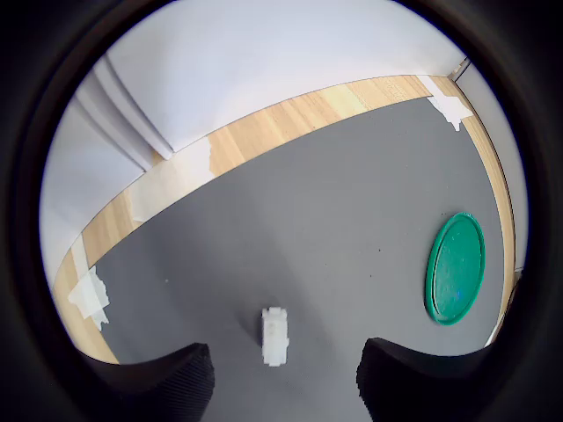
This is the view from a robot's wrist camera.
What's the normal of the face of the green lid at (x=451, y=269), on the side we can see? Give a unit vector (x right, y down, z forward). [0.06, -0.19, -0.98]
